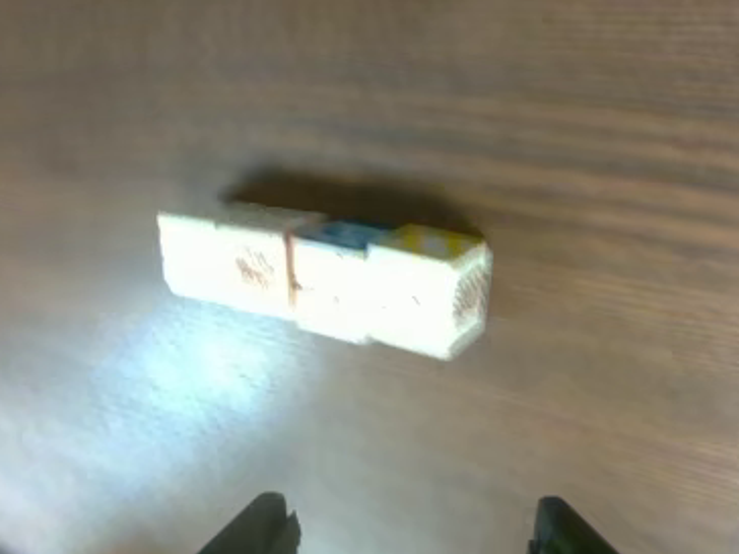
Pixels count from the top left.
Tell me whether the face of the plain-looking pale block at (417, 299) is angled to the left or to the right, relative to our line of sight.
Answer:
to the left
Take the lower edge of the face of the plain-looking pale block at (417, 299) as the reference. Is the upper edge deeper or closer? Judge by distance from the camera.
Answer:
closer
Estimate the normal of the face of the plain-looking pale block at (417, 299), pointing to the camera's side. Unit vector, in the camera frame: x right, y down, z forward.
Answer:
[-0.51, 0.25, -0.82]
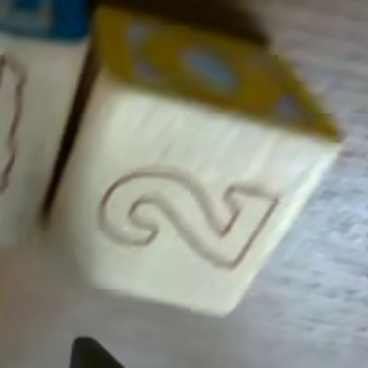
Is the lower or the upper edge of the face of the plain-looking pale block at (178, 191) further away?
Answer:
the lower edge
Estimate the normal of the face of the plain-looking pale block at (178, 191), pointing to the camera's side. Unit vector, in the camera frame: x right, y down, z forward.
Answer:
[0.18, 0.55, -0.82]
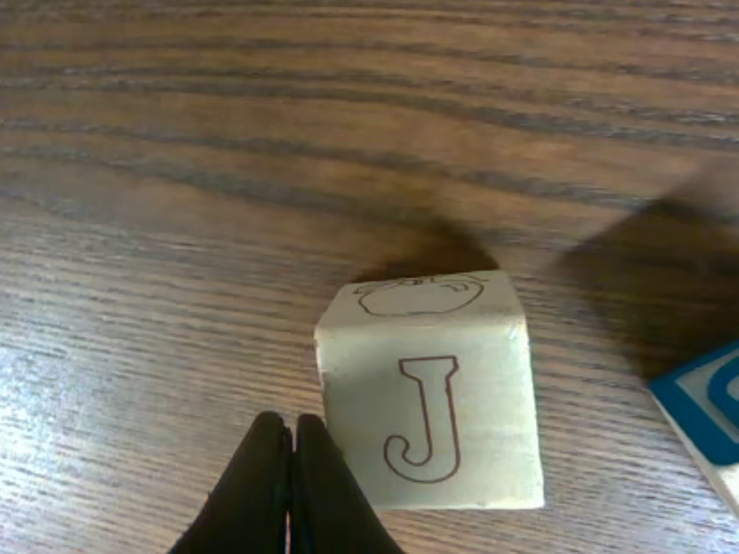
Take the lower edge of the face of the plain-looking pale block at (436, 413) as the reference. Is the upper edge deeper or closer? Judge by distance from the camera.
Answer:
closer
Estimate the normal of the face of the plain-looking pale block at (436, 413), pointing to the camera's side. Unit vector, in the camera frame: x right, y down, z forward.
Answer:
[-0.05, 0.16, -0.99]
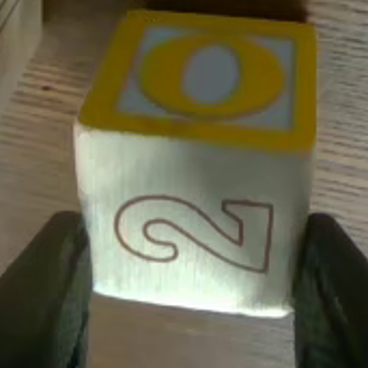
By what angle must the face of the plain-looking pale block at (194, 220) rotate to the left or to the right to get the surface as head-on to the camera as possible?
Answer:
turn it to the right by 8 degrees
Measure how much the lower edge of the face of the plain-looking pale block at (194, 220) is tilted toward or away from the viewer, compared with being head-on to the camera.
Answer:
away from the viewer by 42 degrees
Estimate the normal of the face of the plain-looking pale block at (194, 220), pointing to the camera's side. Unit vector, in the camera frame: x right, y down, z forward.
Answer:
[-0.11, 0.62, -0.77]
